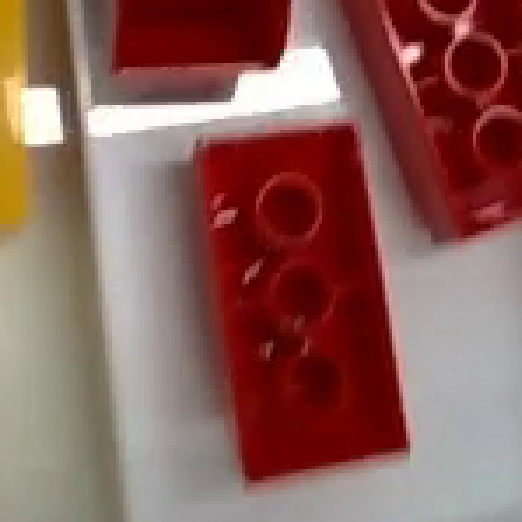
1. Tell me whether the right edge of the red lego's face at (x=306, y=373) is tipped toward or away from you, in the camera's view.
away from me
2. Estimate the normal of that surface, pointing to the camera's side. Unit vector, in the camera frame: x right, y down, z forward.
(0.12, -0.03, -0.99)
